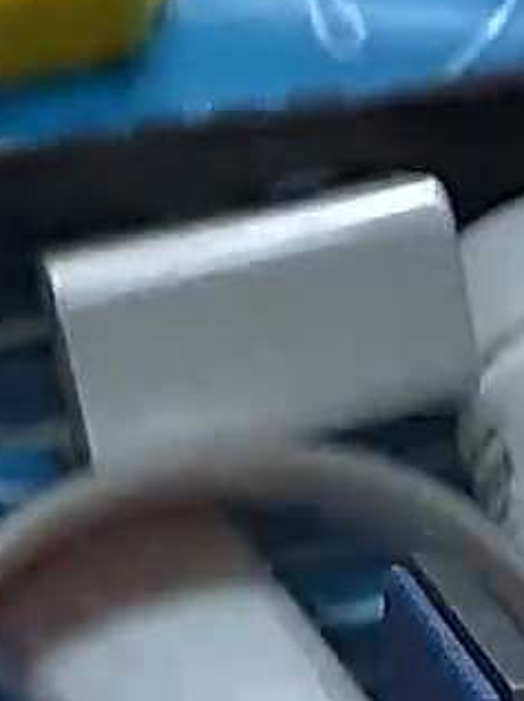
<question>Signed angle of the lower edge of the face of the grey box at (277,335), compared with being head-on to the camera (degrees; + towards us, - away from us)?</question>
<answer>0</answer>
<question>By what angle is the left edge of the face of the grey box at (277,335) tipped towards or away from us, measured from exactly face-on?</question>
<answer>Towards by 10 degrees</answer>
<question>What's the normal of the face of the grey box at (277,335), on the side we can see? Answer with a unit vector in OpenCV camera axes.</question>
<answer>x=0.17, y=0.00, z=-0.98</answer>
